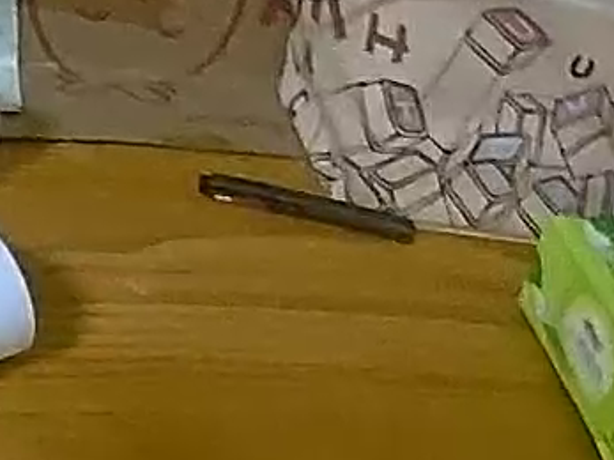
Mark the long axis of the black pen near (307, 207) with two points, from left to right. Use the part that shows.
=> (197, 182) and (416, 235)
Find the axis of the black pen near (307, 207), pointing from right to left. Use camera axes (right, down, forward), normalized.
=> (-0.98, -0.20, -0.08)
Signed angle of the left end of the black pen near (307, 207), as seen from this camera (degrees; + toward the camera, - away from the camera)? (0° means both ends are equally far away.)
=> 5
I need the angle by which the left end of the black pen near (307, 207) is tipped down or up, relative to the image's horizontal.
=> 14° up.
